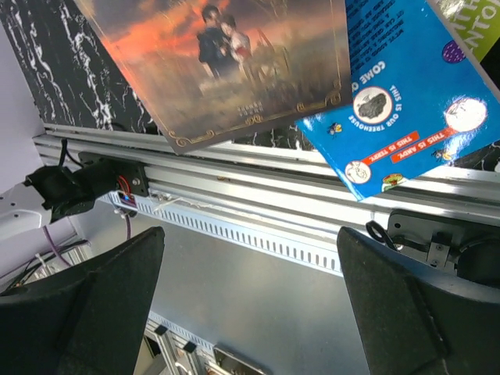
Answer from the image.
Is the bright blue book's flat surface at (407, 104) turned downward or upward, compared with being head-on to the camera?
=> Down
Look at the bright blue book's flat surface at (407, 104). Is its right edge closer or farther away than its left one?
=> Closer
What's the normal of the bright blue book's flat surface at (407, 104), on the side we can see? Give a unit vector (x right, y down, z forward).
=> x=-0.53, y=0.51, z=-0.68
